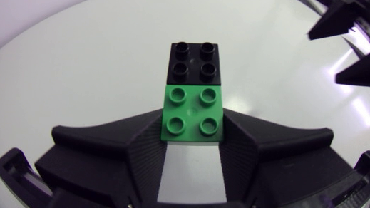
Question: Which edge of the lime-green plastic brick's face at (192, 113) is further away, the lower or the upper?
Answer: upper

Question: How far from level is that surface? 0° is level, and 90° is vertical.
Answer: 12°

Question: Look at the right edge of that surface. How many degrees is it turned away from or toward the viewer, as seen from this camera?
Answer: toward by 1°

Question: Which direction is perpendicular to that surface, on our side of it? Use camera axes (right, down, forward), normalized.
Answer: (-0.05, -0.38, -0.92)

